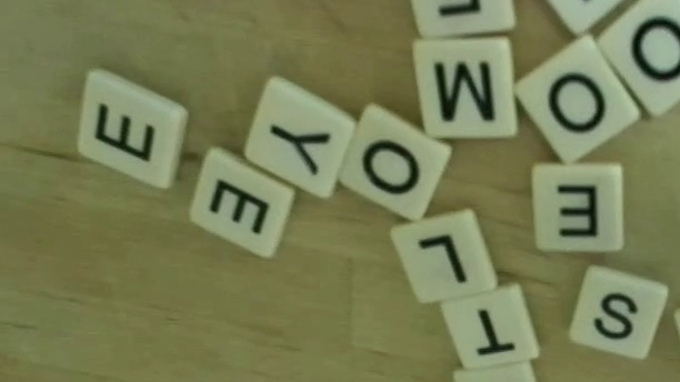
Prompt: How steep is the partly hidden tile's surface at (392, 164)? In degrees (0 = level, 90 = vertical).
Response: 1 degree

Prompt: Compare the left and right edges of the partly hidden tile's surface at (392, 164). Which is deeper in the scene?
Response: left

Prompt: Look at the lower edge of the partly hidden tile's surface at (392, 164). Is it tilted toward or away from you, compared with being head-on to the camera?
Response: away

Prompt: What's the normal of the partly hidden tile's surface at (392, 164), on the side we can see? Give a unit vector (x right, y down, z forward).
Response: [-0.36, 0.30, -0.88]

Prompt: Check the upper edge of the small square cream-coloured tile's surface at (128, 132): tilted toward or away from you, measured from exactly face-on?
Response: toward

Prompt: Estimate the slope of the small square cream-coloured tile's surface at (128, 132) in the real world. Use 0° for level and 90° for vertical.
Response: 1 degree

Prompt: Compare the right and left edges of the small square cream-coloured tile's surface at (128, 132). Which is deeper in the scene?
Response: left

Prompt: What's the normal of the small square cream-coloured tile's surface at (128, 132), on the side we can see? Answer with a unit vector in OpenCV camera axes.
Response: [-0.34, 0.31, -0.89]

